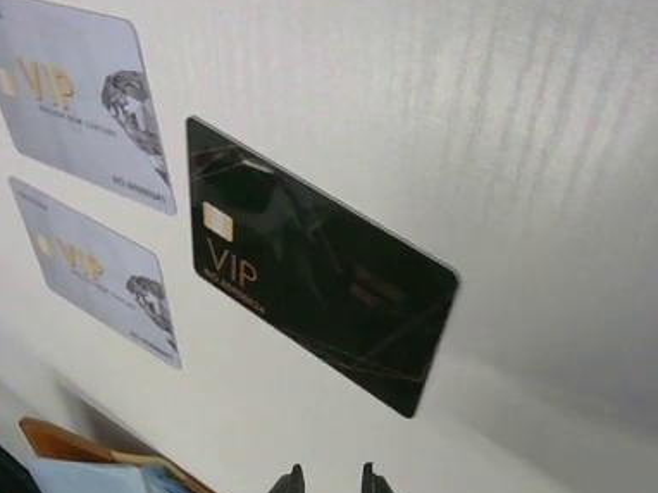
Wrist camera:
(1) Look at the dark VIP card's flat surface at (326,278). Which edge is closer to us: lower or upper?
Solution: upper
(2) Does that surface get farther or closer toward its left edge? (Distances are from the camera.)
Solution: farther
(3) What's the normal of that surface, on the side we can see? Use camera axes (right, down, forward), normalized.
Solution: [-0.63, 0.43, -0.65]
